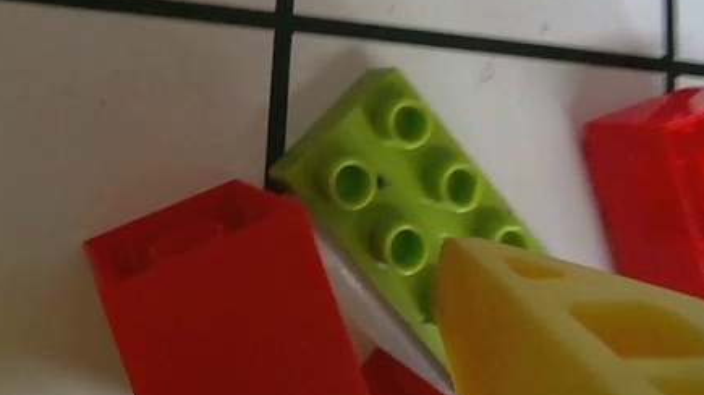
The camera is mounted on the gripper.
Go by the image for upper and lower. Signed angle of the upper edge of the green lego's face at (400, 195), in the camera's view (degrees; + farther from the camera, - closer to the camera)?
-8
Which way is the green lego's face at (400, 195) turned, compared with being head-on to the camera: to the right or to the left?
right
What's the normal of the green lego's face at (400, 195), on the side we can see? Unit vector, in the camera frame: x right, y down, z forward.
x=0.44, y=0.12, z=-0.89
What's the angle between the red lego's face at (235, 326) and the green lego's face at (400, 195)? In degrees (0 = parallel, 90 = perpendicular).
4 degrees
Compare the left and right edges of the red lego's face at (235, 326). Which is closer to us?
left
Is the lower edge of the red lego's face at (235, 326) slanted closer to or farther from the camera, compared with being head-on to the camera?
farther
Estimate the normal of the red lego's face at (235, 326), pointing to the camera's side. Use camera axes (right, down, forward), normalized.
x=0.40, y=0.08, z=-0.91
